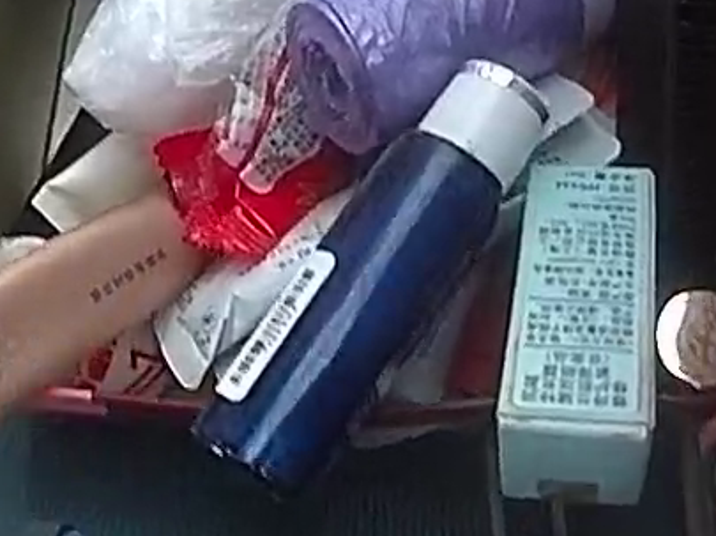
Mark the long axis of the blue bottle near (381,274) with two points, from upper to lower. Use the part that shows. (515,72) and (247,476)
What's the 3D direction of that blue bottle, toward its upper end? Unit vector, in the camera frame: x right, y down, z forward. [0.55, -0.82, 0.16]
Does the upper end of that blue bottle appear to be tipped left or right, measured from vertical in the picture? Right
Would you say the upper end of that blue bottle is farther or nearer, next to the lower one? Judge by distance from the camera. Farther
